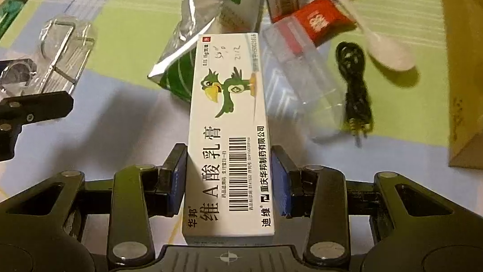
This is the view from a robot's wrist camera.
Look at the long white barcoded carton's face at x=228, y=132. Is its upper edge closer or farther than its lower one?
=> farther
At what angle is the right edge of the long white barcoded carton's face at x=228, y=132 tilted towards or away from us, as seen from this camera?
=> towards us by 3 degrees
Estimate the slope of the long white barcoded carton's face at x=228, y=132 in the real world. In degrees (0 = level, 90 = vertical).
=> 15 degrees
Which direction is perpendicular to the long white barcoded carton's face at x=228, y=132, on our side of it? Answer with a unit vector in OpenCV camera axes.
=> [-0.02, -0.53, -0.85]
